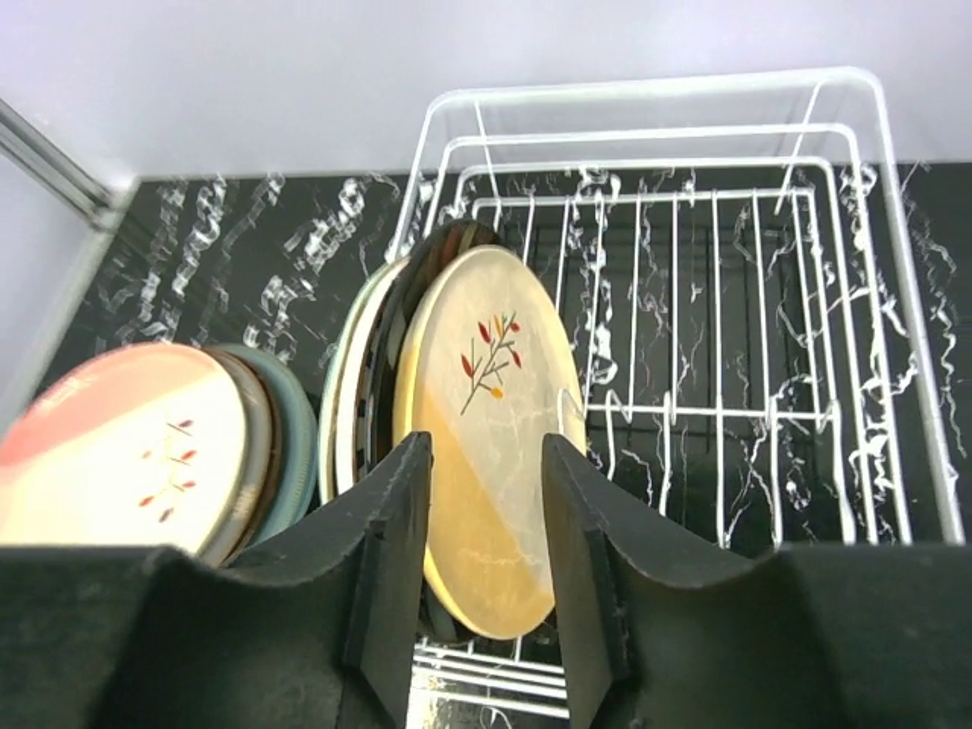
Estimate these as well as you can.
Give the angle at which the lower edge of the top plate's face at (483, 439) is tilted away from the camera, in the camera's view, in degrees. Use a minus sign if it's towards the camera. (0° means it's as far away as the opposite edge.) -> -7
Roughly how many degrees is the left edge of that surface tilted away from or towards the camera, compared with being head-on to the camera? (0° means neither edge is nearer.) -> Towards the camera by 60 degrees
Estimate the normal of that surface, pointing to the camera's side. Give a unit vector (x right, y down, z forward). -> x=0.87, y=-0.12, z=-0.49
